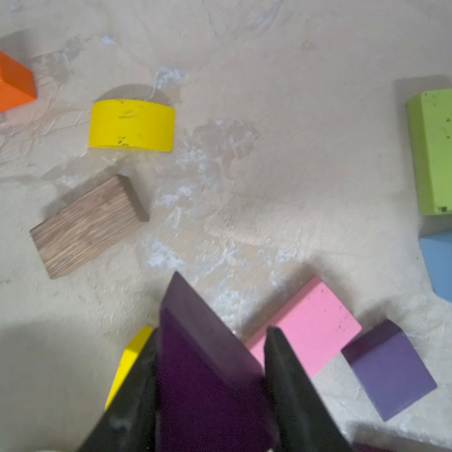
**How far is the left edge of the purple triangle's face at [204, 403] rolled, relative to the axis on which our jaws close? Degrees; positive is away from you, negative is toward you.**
2

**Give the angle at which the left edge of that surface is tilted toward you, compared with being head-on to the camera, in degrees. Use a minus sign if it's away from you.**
-4

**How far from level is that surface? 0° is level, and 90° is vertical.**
12°.

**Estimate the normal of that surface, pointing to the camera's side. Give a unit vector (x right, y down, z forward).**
[-0.01, -0.17, -0.99]

